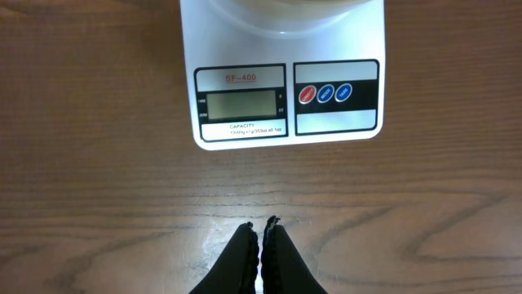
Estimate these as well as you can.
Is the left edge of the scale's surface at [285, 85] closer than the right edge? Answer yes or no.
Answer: yes
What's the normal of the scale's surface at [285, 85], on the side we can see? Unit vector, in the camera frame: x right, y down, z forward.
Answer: [0.08, 0.19, -0.98]
